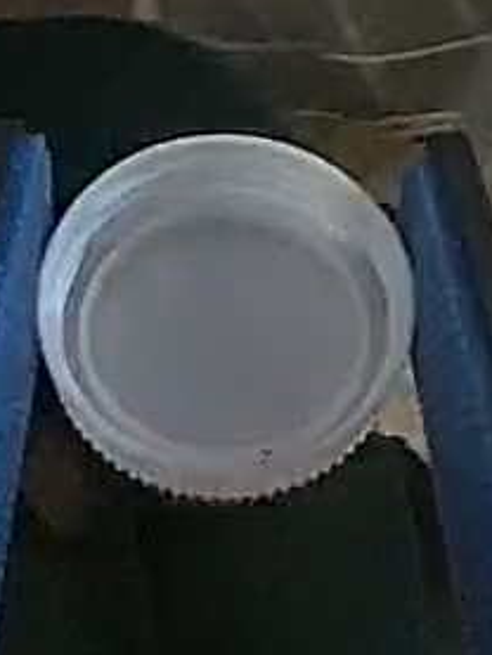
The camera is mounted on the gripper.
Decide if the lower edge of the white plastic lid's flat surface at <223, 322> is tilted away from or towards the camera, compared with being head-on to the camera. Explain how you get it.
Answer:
Normal (right, down, forward): (0.10, -0.37, -0.92)
Result: Towards
